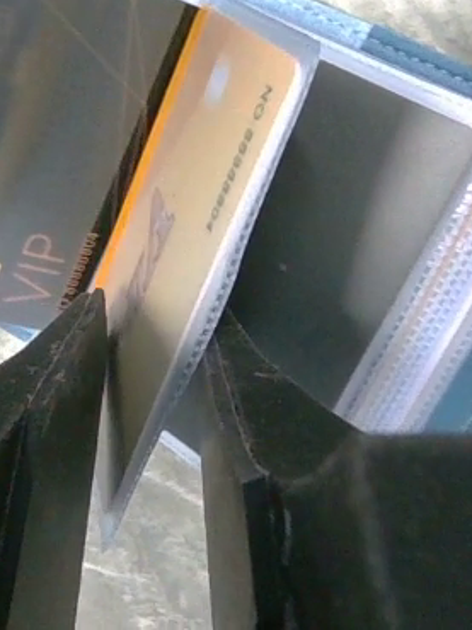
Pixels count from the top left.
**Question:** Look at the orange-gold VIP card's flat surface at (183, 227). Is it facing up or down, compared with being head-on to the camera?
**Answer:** Up.

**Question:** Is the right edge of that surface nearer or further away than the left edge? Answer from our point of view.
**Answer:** Nearer.

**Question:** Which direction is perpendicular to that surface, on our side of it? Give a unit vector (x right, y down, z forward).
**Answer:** x=-0.87, y=-0.17, z=-0.46

